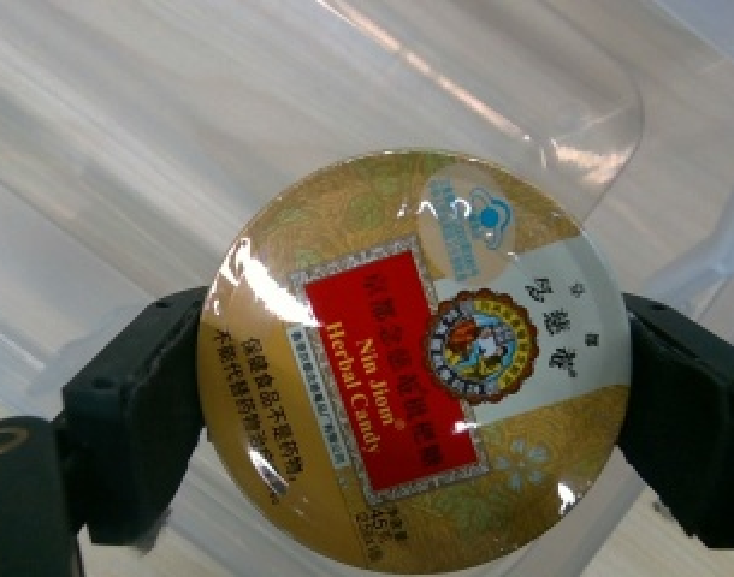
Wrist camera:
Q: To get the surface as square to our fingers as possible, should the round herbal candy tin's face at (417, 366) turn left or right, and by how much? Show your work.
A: Normal (right, down, forward): x=0.01, y=0.01, z=-1.00
Fingers: x=-0.02, y=-0.31, z=0.95
Result: turn it 1° right
